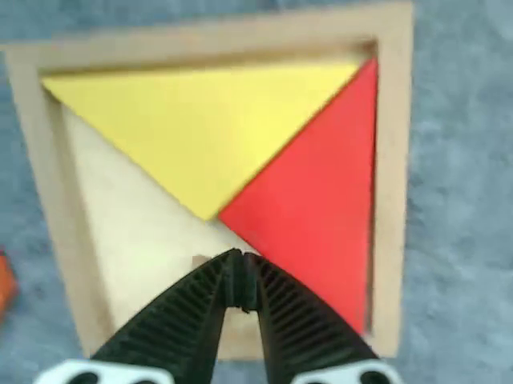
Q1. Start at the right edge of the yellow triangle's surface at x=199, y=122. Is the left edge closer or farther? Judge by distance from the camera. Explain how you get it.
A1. Normal (right, down, forward): (-0.14, 0.26, -0.95)
Result: farther

